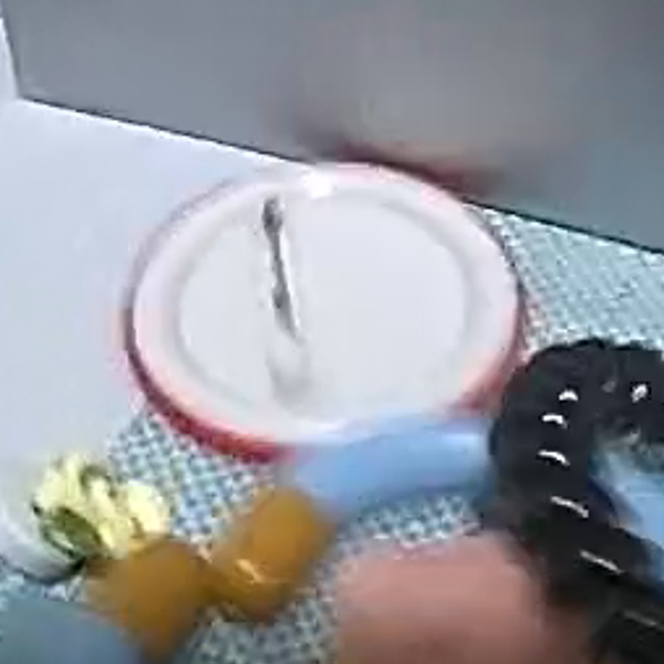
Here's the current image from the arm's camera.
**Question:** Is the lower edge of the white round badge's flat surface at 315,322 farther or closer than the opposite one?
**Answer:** Closer

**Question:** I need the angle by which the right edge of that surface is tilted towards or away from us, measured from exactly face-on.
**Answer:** 6 degrees towards

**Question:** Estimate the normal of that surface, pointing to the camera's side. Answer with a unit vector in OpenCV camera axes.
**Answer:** x=-0.07, y=-0.70, z=-0.71

